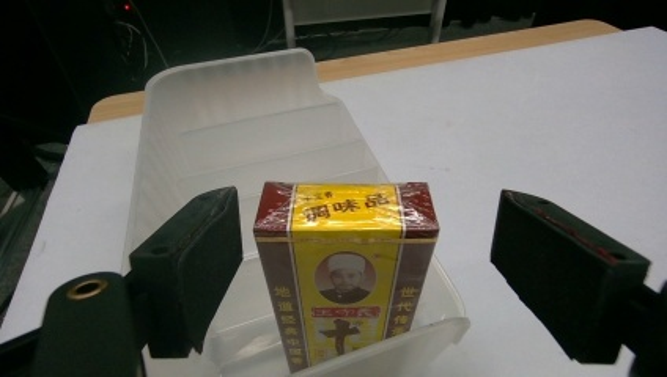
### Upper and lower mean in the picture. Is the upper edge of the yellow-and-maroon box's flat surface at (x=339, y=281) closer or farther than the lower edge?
Closer.

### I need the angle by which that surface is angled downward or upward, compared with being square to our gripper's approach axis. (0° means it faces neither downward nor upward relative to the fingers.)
20° down.

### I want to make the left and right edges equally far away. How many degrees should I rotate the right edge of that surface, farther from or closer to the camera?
Turn it 1° closer to the camera.

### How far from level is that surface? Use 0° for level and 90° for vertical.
81°.

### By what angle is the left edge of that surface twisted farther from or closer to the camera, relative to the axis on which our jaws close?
0°.

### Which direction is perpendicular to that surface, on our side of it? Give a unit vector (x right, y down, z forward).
[0.00, 0.61, -0.79]

